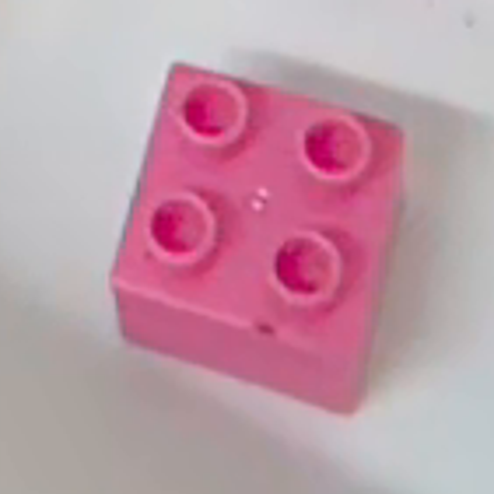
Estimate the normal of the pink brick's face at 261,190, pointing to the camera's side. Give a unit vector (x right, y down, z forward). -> [-0.03, -0.38, -0.92]
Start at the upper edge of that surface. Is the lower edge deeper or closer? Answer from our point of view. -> closer
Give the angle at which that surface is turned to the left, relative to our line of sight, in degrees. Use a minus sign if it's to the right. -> 1
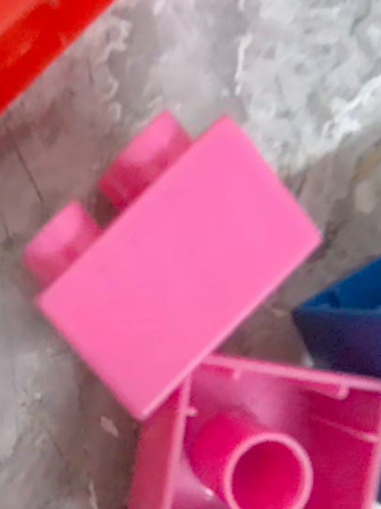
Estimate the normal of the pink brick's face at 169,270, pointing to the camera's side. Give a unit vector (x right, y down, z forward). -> [0.27, -0.06, -0.96]
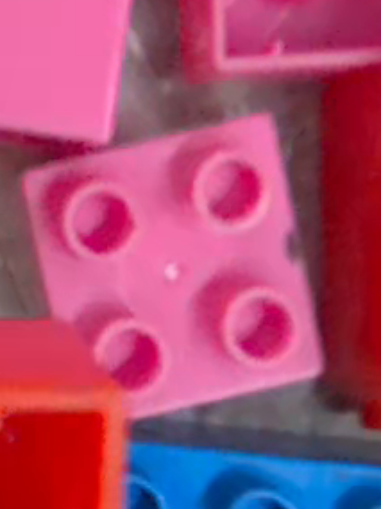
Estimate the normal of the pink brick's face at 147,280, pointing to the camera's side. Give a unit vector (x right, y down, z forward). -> [0.22, 0.08, -0.97]
